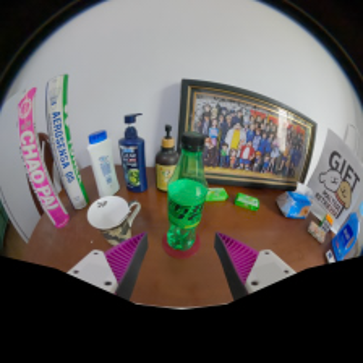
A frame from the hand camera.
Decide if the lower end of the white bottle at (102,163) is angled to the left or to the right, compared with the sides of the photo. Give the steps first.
Ends: lower (110,195); upper (98,131)
Result: To the right.
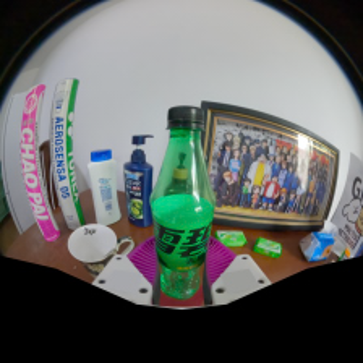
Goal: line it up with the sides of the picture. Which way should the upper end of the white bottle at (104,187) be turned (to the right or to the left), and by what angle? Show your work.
Ends: upper (102,149); lower (109,224)
Result: Turn it 6 degrees to the right.
